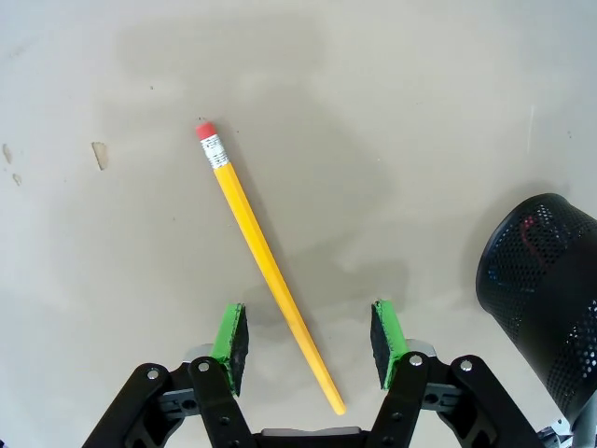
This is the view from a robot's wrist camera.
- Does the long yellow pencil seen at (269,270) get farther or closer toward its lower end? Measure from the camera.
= farther
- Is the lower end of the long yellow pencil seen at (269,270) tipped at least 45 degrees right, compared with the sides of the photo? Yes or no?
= no
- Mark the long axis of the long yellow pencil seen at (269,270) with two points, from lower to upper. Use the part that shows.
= (342,413) and (202,124)
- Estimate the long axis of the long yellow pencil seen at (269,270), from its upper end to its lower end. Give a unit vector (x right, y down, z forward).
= [0.34, 0.85, 0.40]
